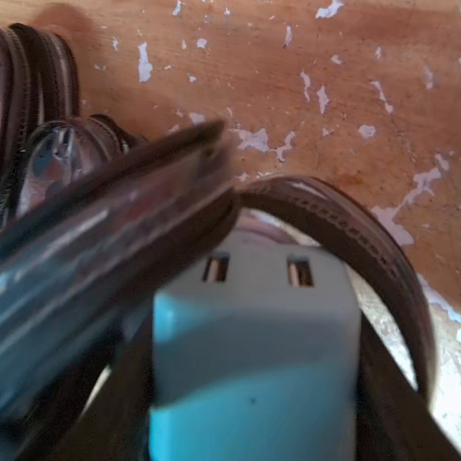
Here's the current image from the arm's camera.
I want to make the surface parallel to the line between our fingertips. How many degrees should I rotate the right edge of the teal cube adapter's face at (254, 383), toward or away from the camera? turn it toward the camera by 3 degrees
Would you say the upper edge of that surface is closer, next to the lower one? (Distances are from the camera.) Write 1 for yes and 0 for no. 1
